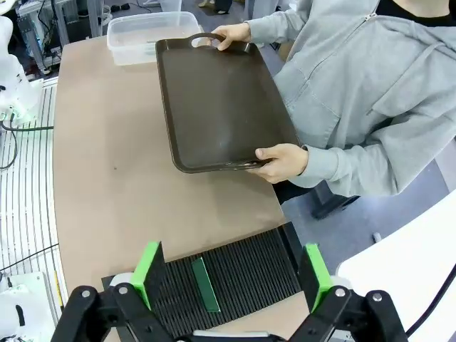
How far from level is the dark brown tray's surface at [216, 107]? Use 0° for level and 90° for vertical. 4 degrees
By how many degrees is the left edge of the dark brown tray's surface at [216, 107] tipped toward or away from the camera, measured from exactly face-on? toward by 16 degrees
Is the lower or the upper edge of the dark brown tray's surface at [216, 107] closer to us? lower
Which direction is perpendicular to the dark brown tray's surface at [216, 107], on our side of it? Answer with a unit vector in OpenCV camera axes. x=0.26, y=-0.39, z=-0.88
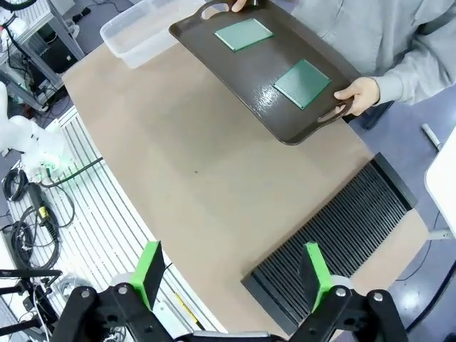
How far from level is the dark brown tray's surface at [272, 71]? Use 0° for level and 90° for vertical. 7 degrees
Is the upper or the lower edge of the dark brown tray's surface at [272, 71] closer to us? lower
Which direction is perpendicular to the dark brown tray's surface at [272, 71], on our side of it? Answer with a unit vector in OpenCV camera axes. x=0.06, y=-0.30, z=-0.95
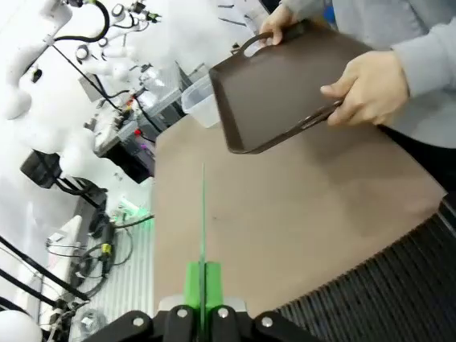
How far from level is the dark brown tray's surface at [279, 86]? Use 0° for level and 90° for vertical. 5 degrees
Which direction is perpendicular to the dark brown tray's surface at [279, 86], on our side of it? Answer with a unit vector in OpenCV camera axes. x=-0.50, y=-0.62, z=-0.60
